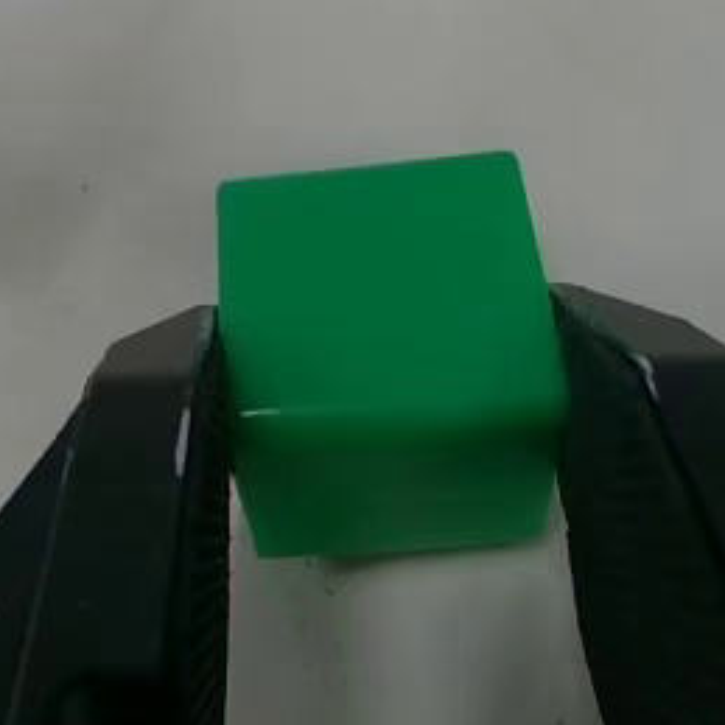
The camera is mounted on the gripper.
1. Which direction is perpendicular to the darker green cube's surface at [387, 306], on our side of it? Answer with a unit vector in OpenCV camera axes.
x=-0.07, y=-0.51, z=-0.86
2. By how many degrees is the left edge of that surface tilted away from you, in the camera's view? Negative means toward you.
4
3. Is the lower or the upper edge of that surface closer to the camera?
Lower
